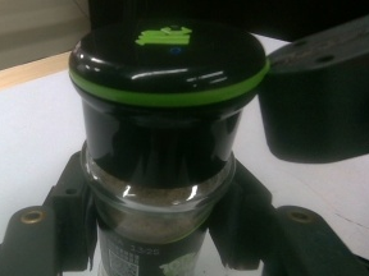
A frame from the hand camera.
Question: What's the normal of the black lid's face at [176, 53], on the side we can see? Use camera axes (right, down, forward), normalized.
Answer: [0.13, -0.78, -0.61]

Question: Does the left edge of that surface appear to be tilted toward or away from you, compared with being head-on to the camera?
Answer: Toward.

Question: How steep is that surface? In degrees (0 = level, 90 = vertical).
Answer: 3 deg.

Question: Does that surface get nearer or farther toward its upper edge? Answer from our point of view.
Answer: Farther.

